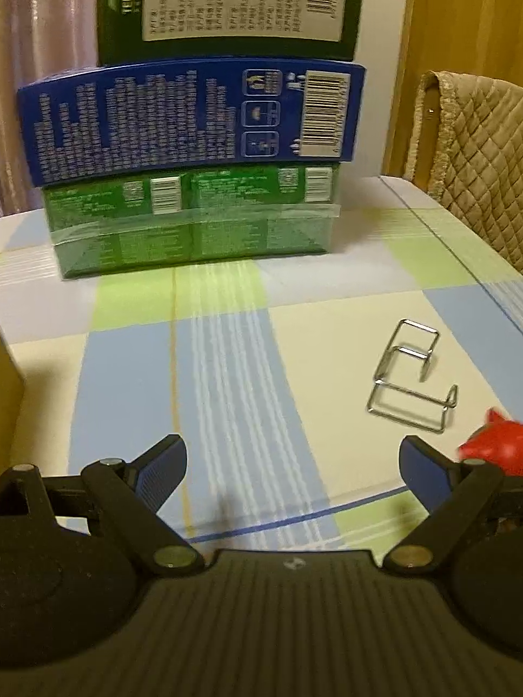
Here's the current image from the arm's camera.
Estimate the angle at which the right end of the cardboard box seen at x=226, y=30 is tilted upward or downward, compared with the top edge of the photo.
0°
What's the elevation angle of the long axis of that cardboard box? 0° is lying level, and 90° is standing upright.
2°
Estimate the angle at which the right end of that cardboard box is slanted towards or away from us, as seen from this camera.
Away by 6°
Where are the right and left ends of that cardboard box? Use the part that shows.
x=356, y=41 and x=96, y=39
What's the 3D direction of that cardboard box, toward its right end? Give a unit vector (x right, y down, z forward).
x=0.98, y=-0.10, z=0.17
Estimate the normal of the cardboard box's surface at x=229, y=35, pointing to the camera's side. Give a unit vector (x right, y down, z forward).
x=0.19, y=0.70, z=-0.69
